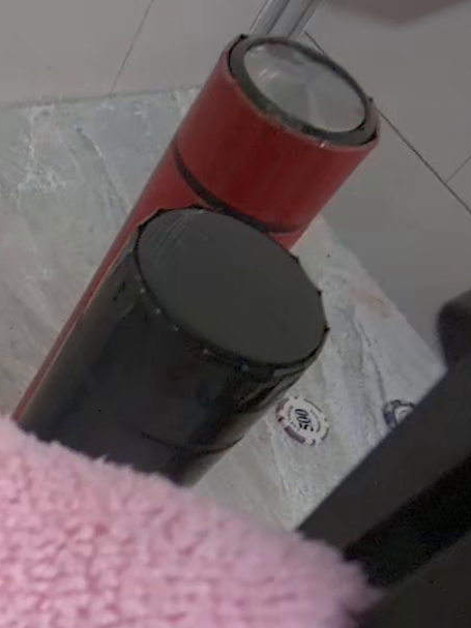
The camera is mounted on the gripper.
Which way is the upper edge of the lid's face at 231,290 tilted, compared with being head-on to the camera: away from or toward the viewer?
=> away
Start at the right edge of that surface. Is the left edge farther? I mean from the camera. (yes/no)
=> no
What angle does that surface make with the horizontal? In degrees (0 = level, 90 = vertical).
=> 0 degrees
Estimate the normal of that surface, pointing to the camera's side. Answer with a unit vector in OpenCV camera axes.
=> x=0.54, y=-0.67, z=-0.50
